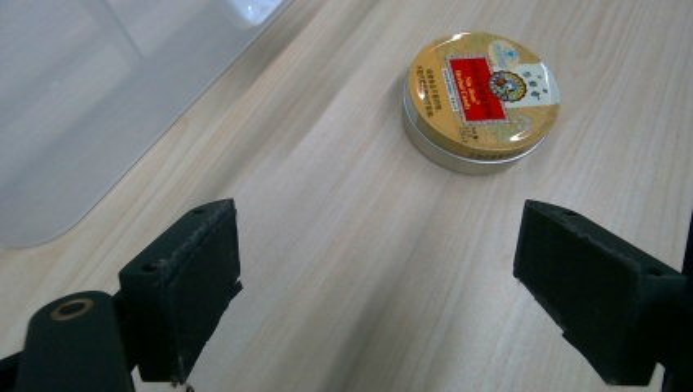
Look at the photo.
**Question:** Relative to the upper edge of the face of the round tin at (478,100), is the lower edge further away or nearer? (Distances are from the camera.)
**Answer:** Nearer.

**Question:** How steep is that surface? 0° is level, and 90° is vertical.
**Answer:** 1°.

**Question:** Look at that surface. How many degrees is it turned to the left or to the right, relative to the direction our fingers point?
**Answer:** Right by 1°.

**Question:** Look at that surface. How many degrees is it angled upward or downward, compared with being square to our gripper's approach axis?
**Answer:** Up by 41°.

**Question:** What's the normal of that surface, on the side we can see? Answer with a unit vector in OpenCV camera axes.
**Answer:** (0.01, -0.40, -0.92)

